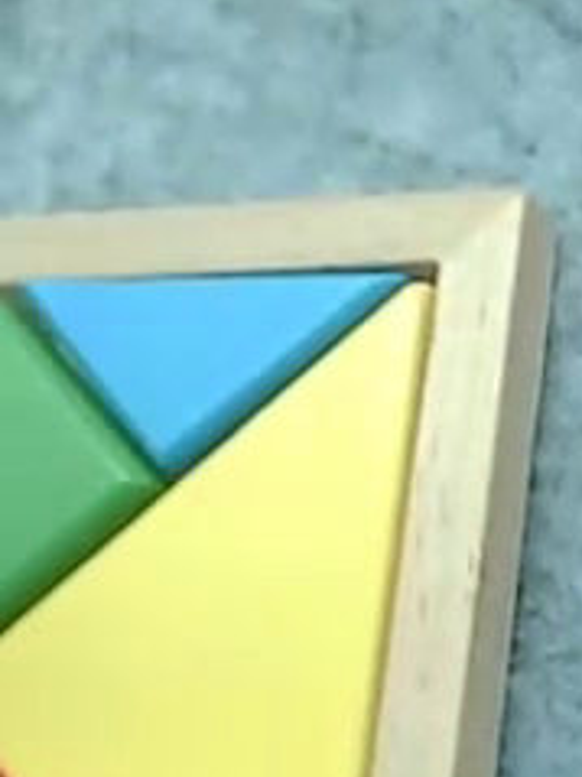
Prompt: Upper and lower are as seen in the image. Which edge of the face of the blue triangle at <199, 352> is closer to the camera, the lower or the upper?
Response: the lower edge

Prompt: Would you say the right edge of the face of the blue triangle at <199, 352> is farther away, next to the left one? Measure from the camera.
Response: no

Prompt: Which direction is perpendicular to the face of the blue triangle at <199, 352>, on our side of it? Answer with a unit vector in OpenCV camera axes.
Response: (-0.50, -0.48, -0.72)

